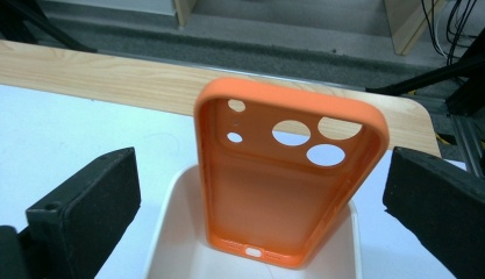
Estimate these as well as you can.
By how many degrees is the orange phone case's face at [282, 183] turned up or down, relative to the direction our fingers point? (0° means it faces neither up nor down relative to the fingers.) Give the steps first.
Normal (right, down, forward): (-0.21, 0.67, -0.71)
Fingers: (-0.02, -0.31, 0.95)
Result: 26 degrees down
